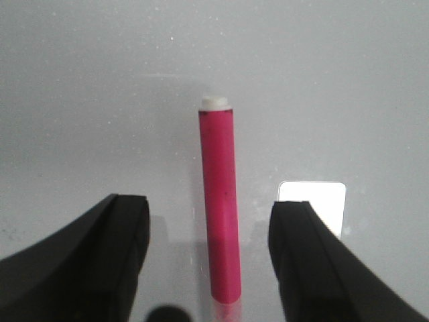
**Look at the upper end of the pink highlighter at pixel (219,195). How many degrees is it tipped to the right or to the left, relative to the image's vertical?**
To the left by 4 degrees

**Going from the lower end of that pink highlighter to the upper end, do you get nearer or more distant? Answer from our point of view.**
Nearer

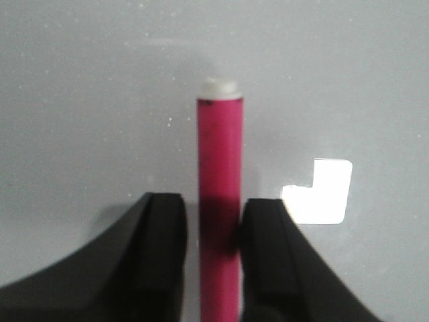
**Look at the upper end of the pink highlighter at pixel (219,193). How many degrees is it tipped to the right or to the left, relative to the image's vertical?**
To the right by 1 degree

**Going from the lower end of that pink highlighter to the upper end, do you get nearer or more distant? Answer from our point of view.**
Nearer

